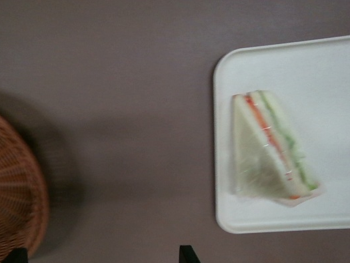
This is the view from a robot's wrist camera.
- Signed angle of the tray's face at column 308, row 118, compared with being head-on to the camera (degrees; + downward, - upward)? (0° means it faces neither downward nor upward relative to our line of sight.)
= 10
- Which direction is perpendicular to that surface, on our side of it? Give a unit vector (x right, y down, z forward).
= [0.06, 0.18, -0.98]
